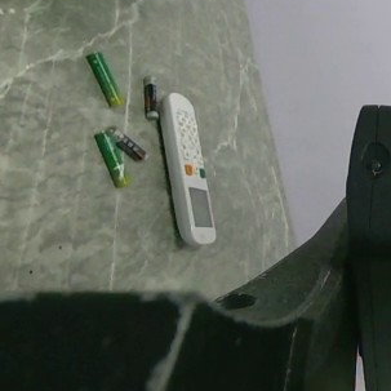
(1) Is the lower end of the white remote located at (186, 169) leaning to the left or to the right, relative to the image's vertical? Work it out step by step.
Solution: Ends: lower (200, 245); upper (174, 93)
Result: to the right
